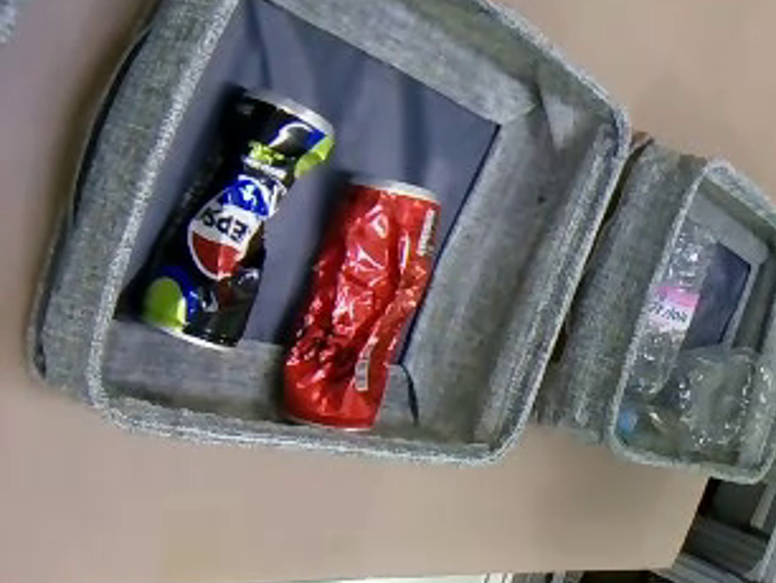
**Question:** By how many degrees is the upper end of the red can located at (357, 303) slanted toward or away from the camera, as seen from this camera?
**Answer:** Toward the camera by 4°

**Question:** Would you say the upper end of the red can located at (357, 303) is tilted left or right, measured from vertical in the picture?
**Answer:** Right

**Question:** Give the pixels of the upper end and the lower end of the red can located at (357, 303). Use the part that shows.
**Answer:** (401, 183) and (319, 426)

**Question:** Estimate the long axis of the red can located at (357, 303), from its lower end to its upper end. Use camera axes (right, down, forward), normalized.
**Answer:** (0.31, -0.95, -0.05)

